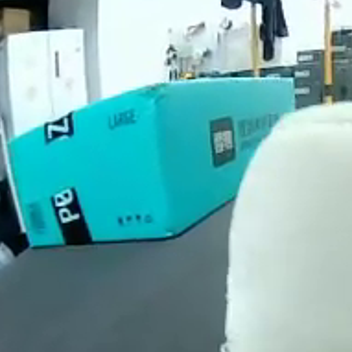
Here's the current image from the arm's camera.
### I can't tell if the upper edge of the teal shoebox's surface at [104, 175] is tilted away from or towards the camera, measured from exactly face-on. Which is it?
Towards.

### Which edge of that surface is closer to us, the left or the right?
The right edge.

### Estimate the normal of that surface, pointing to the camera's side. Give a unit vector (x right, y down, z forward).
[-0.54, 0.26, -0.80]

